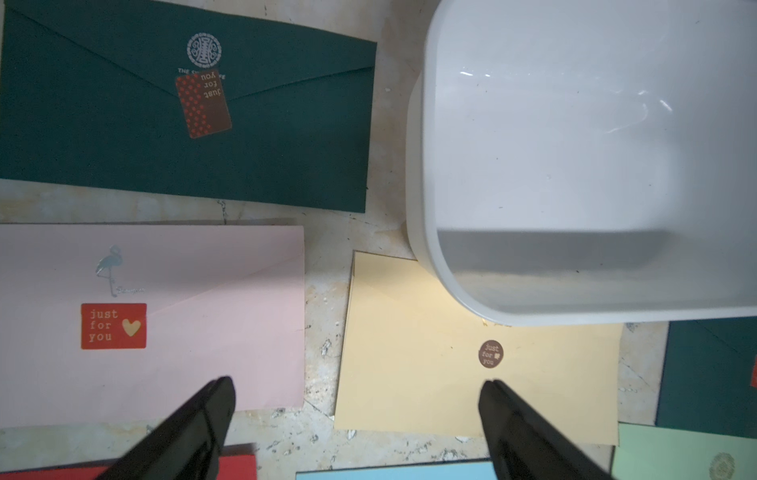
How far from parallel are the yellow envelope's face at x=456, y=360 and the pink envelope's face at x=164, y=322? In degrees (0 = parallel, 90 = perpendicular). 2 degrees.
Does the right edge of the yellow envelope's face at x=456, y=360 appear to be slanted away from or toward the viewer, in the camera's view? Away from the viewer.
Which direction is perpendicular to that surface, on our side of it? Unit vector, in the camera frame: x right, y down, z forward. [0.20, 0.00, -0.98]
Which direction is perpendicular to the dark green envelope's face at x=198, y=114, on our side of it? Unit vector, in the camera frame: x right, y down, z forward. [0.19, 0.00, -0.98]
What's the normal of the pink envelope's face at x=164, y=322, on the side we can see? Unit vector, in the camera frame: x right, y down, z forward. [0.17, -0.01, -0.98]
